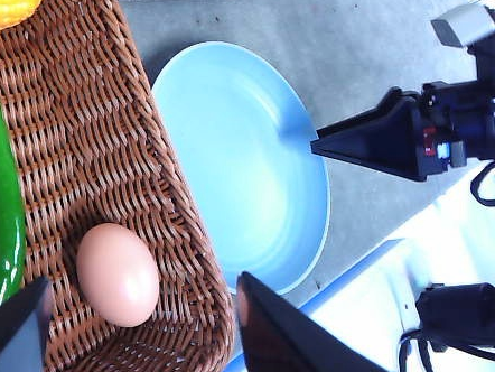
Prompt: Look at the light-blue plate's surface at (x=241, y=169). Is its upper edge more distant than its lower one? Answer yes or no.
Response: yes

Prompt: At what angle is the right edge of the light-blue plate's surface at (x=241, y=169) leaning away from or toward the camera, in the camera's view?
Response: 47° away

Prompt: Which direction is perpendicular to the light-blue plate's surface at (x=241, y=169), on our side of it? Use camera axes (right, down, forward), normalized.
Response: [0.72, -0.19, -0.66]

